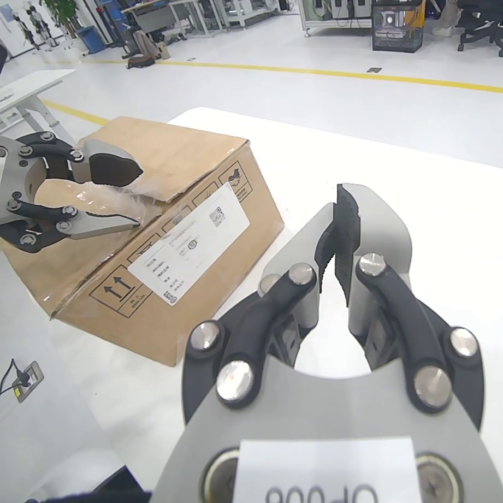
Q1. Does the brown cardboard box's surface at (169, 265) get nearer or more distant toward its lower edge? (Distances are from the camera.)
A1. more distant

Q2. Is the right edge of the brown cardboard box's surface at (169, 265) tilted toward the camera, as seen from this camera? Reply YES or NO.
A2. NO

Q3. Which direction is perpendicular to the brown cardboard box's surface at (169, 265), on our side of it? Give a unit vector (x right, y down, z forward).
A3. x=0.68, y=0.36, z=-0.64

